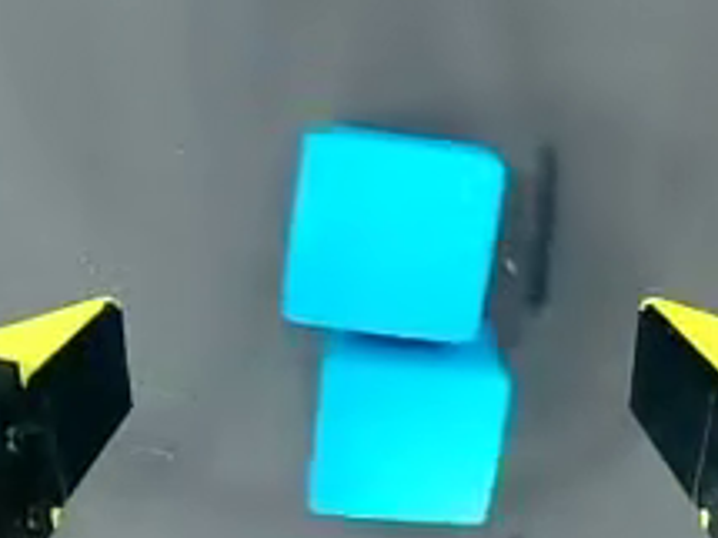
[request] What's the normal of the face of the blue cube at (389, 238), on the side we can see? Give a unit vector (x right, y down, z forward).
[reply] (-0.04, 0.26, -0.96)
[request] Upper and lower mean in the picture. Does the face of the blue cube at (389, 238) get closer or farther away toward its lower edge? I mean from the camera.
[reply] farther away
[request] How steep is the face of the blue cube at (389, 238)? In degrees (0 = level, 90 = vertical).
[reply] 1 degree
